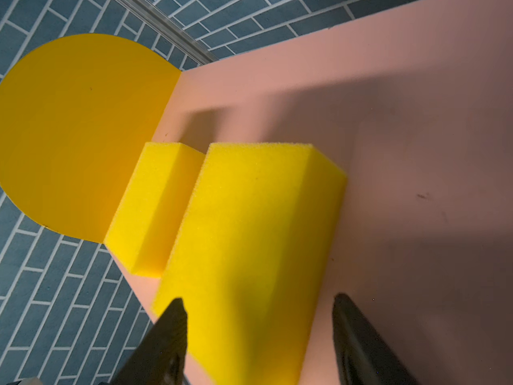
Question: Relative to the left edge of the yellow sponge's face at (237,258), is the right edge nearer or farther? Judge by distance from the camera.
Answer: nearer

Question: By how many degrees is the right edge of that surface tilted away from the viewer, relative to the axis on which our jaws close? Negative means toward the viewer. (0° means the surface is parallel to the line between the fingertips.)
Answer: -41

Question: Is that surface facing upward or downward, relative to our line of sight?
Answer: upward

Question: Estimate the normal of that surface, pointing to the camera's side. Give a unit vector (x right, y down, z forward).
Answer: x=-0.65, y=-0.30, z=-0.69

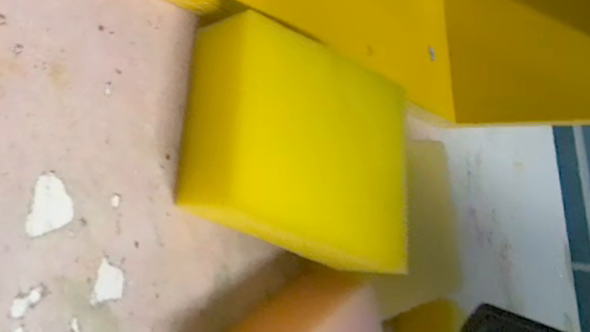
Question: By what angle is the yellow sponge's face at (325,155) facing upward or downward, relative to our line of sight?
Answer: 7° upward

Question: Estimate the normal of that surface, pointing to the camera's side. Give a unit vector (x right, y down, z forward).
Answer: x=0.79, y=-0.05, z=-0.61

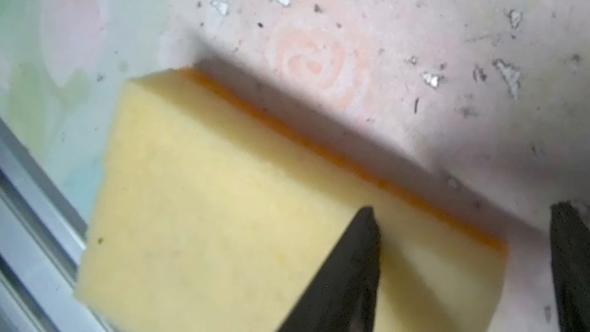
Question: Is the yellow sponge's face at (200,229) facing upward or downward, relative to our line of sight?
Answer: downward

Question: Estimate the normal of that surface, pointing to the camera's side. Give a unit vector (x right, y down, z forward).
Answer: x=-0.56, y=0.36, z=-0.75

